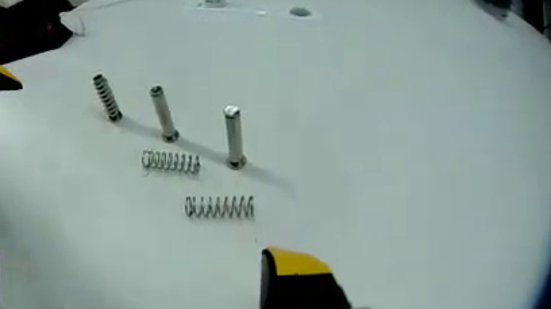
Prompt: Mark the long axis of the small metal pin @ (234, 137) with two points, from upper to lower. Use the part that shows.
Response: (231, 105) and (237, 169)

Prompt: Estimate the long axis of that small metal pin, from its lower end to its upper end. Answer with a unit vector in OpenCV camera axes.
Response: [0.04, -0.66, -0.75]

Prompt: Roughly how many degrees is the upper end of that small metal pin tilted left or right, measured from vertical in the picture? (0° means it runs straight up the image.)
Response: Left by 5 deg

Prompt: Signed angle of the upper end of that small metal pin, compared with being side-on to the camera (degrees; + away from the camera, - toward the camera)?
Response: -46

